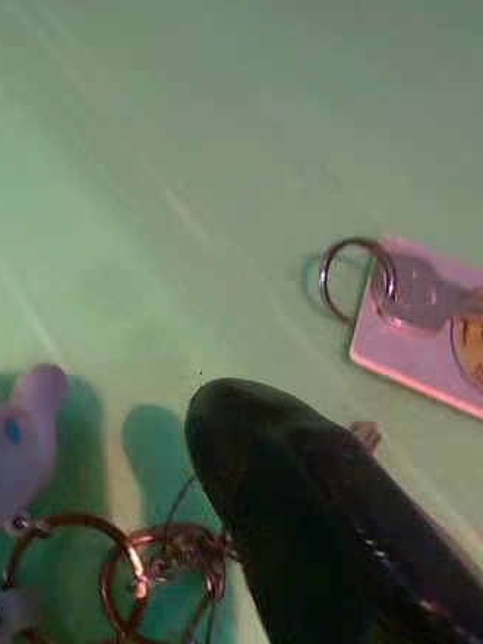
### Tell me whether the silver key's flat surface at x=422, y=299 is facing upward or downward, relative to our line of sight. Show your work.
Normal (right, down, forward): (0.28, -0.57, -0.77)
Result: upward

